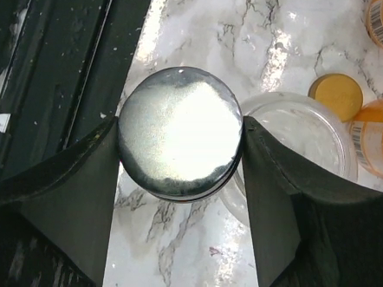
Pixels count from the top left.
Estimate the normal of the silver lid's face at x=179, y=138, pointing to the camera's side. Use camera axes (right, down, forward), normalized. [-0.06, -0.09, -0.99]
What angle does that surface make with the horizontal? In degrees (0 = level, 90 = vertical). 11 deg.
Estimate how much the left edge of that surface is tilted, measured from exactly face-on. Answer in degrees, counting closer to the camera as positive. -5
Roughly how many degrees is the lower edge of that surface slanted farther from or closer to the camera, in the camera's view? 6 deg closer.
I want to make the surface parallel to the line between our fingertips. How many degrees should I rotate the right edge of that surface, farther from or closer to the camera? Turn it 2 deg farther from the camera.
